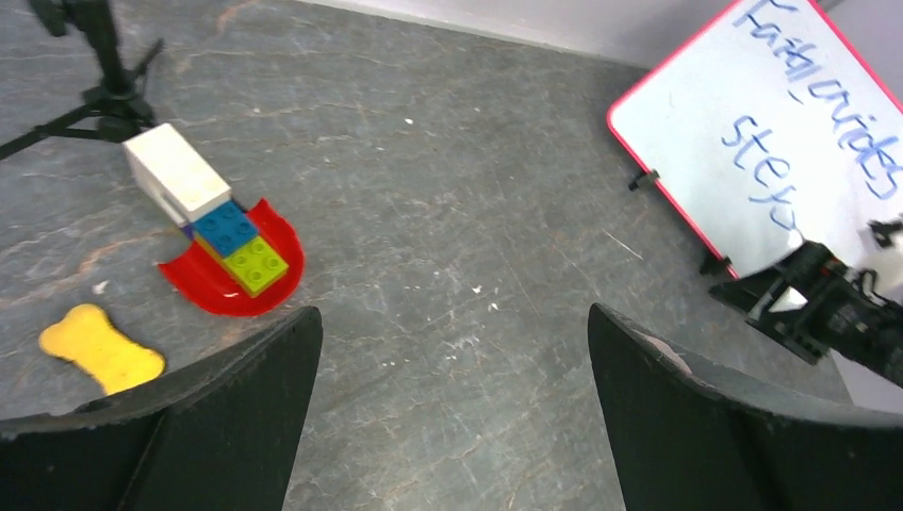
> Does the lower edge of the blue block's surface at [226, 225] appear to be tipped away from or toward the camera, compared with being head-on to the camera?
Toward the camera.
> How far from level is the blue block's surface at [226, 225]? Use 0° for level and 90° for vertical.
9°.
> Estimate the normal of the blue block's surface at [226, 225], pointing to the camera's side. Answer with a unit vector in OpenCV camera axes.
x=0.46, y=-0.20, z=-0.86
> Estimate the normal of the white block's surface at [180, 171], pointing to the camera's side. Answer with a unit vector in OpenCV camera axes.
x=0.37, y=-0.29, z=-0.88
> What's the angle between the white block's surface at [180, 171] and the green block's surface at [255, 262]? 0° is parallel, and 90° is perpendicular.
1°.
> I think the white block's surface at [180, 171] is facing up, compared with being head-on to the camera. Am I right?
Yes.
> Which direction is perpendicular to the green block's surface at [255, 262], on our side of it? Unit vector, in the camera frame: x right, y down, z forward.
x=0.38, y=-0.29, z=-0.88
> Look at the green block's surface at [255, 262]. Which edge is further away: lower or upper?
The upper edge.
